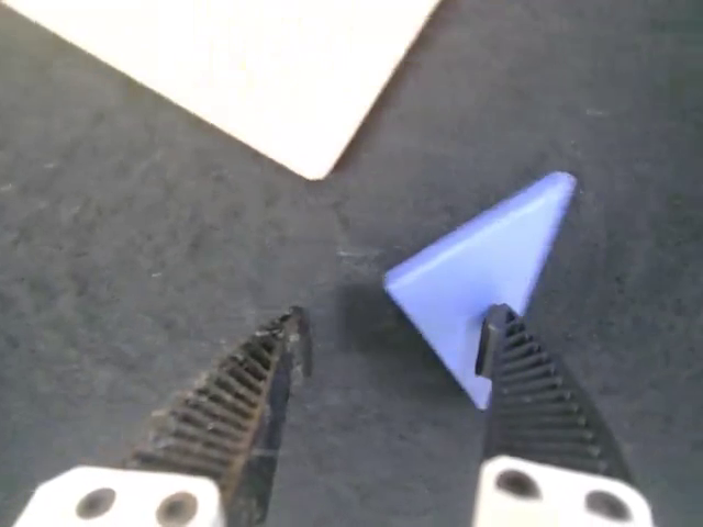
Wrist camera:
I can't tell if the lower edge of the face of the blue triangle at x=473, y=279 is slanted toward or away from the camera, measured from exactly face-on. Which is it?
away
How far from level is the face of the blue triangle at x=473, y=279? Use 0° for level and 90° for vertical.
2 deg
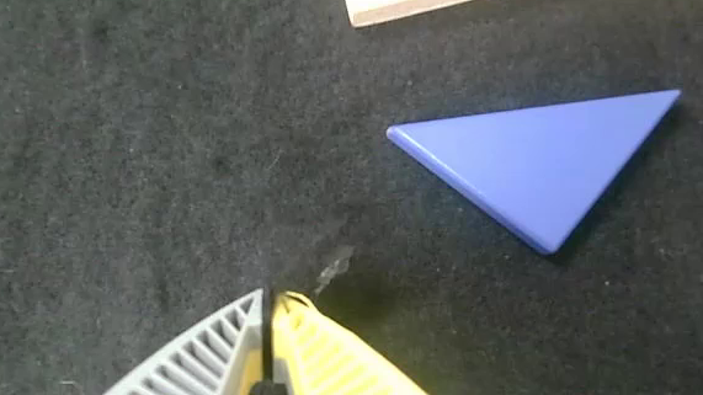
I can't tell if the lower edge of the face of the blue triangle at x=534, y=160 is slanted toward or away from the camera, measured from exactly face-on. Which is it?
toward
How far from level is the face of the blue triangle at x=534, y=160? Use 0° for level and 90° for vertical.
2 deg
